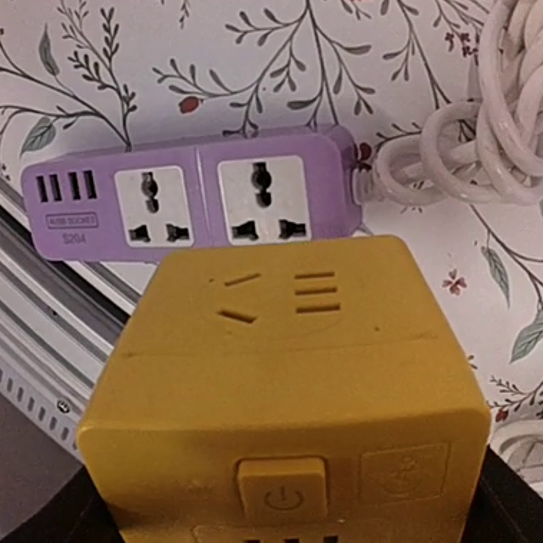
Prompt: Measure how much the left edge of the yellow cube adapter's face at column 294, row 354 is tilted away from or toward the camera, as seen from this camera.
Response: 5 degrees away

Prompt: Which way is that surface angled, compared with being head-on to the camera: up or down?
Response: up

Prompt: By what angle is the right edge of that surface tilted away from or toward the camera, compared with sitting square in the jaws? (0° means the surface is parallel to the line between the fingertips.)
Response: 2 degrees toward

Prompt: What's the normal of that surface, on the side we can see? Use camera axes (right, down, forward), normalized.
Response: x=-0.08, y=-0.87, z=-0.49

